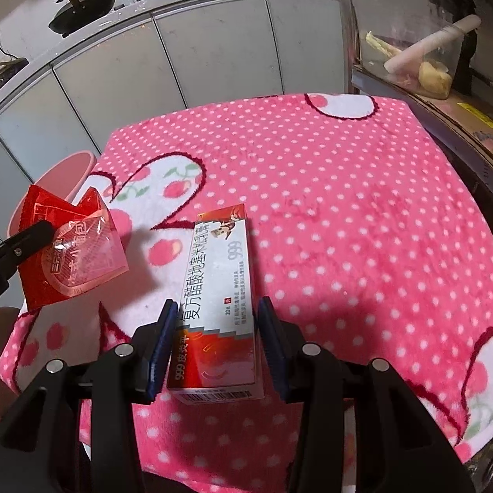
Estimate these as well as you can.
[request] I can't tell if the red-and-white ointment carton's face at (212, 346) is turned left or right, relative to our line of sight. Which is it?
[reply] left
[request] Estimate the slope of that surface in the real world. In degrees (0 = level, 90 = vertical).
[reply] 12 degrees
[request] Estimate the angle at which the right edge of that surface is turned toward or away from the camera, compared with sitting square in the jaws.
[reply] toward by 16 degrees
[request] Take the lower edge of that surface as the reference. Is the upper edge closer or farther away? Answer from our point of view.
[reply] farther away
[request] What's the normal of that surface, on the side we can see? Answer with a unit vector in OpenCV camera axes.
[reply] x=-0.19, y=-0.71, z=-0.68
